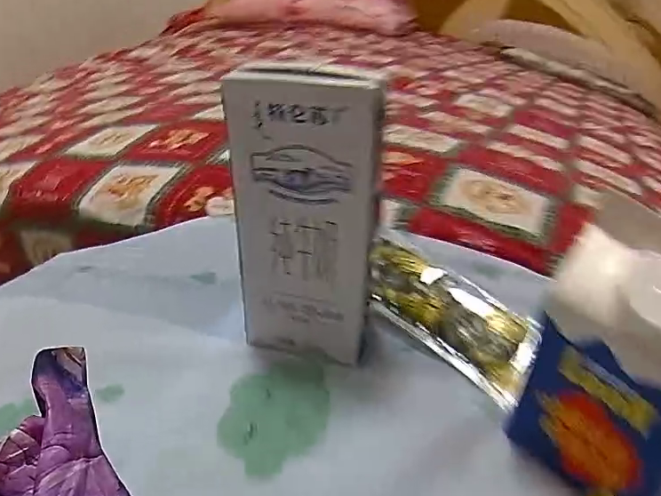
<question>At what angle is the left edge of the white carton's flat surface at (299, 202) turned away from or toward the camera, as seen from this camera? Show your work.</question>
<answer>Normal (right, down, forward): x=-0.20, y=0.41, z=-0.89
Result: 14° away.</answer>
